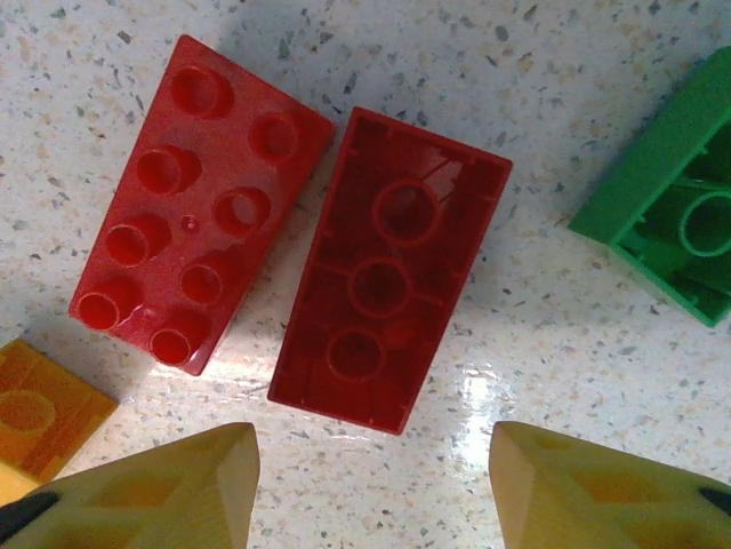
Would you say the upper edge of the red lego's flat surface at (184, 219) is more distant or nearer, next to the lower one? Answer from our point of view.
Nearer.
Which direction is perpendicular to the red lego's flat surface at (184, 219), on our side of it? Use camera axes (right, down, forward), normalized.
[0.02, 0.29, -0.96]
